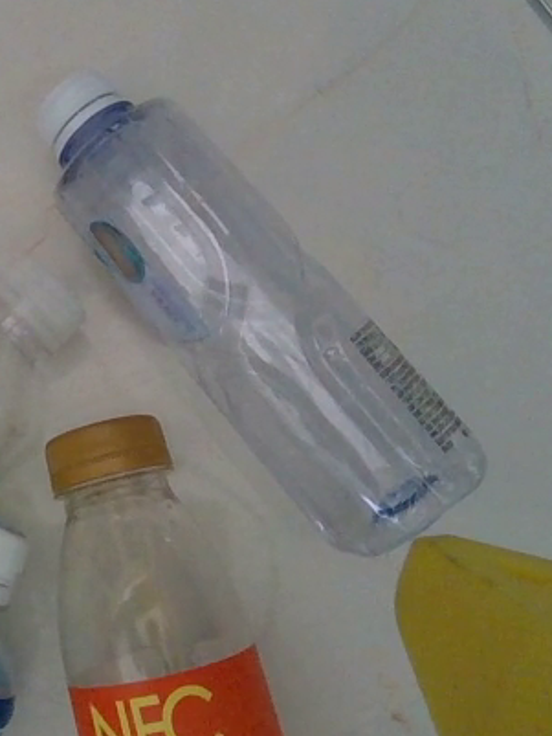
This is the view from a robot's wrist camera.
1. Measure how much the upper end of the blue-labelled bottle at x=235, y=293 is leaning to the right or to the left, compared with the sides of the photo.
Left by 40°
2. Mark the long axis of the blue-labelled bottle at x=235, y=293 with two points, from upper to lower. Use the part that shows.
x=59, y=85 and x=429, y=526
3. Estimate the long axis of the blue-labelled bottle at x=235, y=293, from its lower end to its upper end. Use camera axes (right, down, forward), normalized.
(-0.62, -0.79, 0.01)
